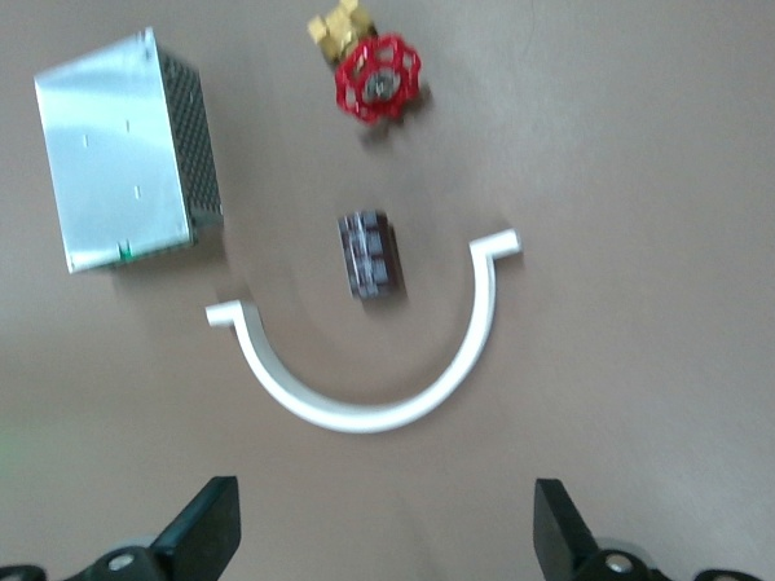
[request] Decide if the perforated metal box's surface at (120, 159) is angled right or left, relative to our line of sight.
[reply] left
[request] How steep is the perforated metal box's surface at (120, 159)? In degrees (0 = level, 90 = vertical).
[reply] 0 degrees
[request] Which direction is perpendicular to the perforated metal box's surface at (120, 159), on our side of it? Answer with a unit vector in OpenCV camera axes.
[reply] (-0.31, -0.02, -0.95)
